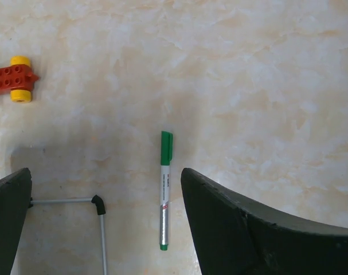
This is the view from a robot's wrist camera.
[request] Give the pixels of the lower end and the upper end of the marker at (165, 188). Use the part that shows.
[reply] (162, 250) and (166, 131)
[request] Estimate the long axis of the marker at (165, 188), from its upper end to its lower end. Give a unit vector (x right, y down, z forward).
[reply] [-0.03, 1.00, -0.07]
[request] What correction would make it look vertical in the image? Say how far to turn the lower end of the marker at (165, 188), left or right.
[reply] Turn it 2° right.
